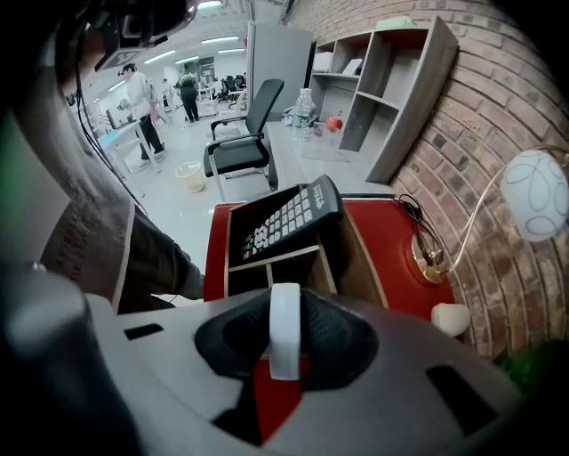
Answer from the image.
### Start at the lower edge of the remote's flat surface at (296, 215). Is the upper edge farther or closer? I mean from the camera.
farther

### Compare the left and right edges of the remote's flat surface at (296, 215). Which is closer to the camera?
the right edge

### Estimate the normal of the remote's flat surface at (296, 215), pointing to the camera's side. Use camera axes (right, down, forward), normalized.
(-0.75, -0.31, -0.59)

